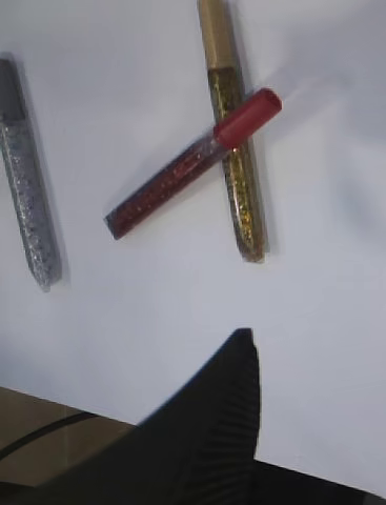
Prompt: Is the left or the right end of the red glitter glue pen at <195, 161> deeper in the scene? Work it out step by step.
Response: Ends: left <107, 230>; right <277, 96>
Axis, right to left (right, down, forward): x=-0.59, y=0.40, z=0.70
Result: Left.

